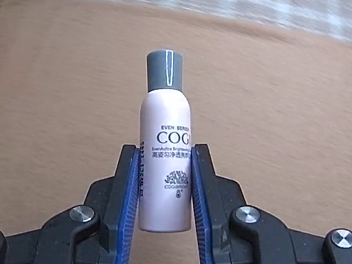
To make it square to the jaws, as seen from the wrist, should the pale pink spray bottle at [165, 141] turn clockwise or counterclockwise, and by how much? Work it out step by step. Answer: Ends: upper [166, 49]; lower [163, 233]
Axis, lower to upper (right, down, forward): [0.01, -0.98, 0.17]
Fingers: [-0.04, -0.43, 0.90]
Result: turn it CCW by 1 degree
